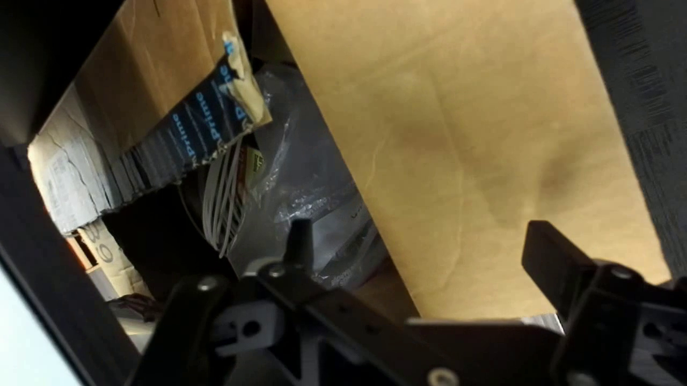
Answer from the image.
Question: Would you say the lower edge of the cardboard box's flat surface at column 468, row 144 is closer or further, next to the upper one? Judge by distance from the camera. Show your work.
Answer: Normal (right, down, forward): [-0.39, 0.36, -0.85]
Result: Further

